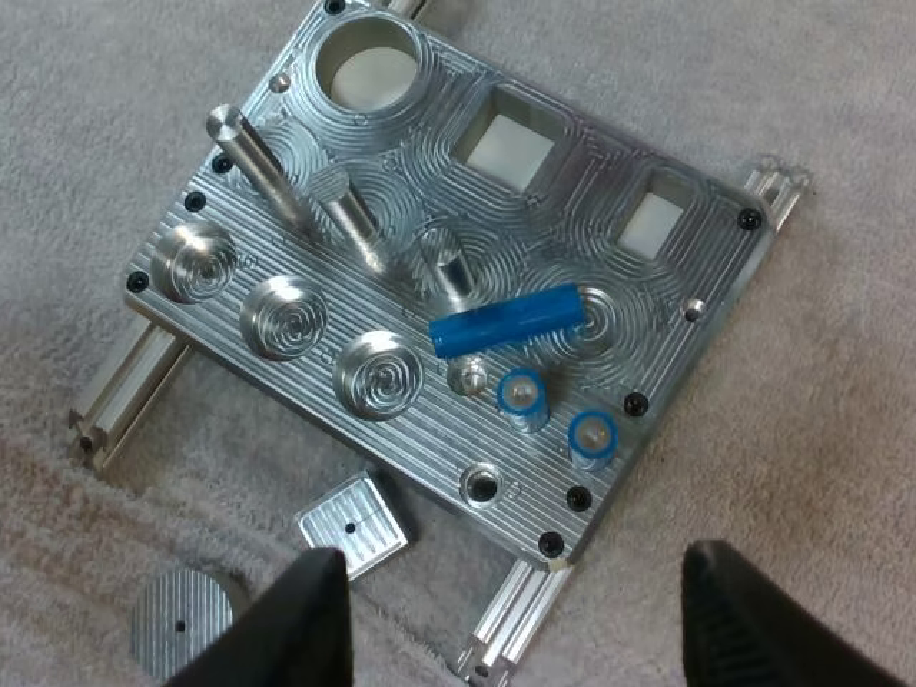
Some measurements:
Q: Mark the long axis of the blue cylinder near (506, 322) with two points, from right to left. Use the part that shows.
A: (582, 301) and (432, 343)
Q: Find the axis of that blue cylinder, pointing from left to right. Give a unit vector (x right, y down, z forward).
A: x=0.96, y=-0.27, z=-0.10
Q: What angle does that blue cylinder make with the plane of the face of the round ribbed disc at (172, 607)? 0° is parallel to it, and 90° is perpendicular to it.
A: 2 degrees
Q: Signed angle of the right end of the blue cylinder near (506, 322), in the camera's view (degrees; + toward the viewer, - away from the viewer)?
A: 2
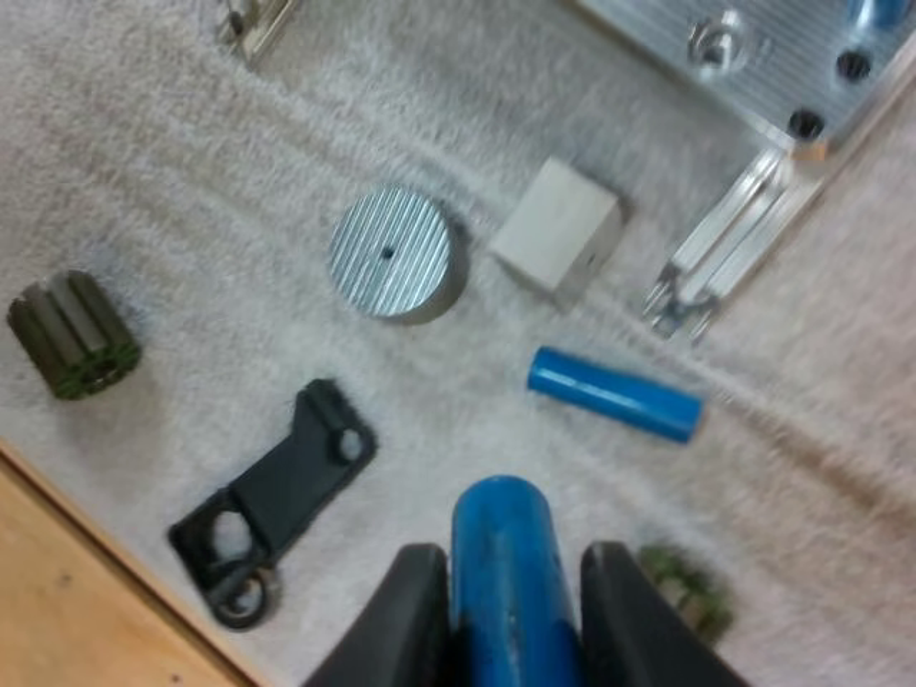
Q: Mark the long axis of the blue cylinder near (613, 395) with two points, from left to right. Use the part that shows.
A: (531, 365) and (698, 425)
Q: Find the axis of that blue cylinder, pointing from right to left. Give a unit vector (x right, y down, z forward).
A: x=-0.91, y=-0.33, z=0.26
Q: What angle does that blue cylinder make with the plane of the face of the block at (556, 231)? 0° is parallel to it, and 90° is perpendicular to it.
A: 1 degree
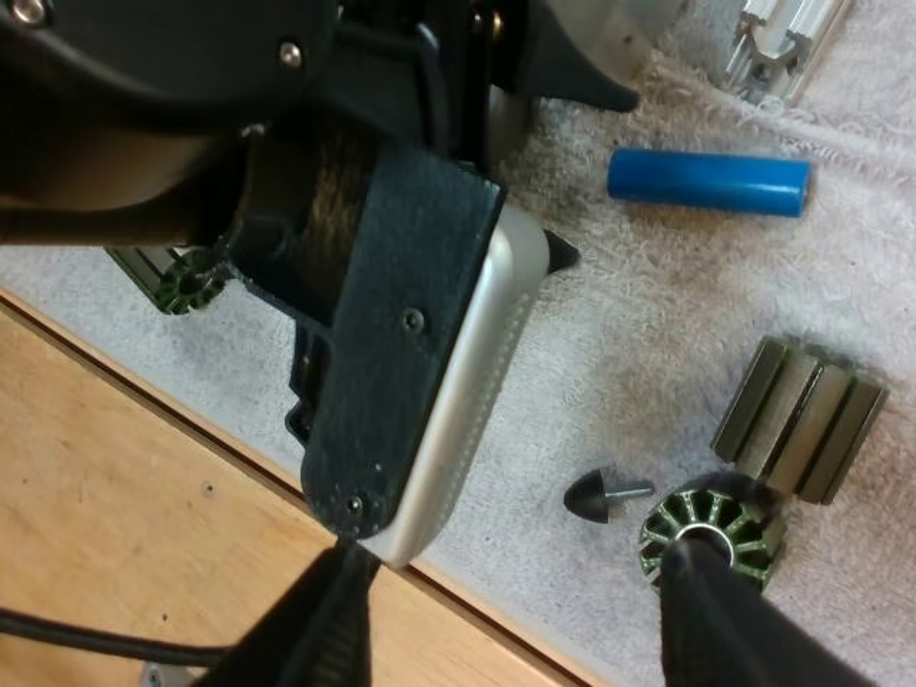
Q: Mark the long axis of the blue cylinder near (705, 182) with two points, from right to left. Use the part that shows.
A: (807, 193) and (608, 171)
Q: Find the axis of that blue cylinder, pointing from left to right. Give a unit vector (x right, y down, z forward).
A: x=0.89, y=0.19, z=-0.42
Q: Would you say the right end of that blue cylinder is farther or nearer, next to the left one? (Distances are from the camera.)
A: Nearer
